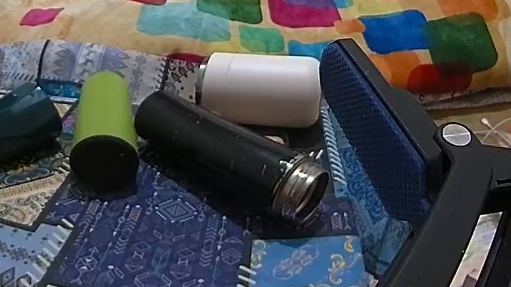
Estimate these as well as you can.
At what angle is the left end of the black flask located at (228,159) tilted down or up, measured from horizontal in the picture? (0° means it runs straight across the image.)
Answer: up by 31 deg
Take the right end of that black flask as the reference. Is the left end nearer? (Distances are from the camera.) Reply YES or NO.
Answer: NO
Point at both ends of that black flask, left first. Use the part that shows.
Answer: (142,102) and (317,209)
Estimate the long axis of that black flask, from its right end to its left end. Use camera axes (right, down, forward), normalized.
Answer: (-0.76, -0.44, 0.48)
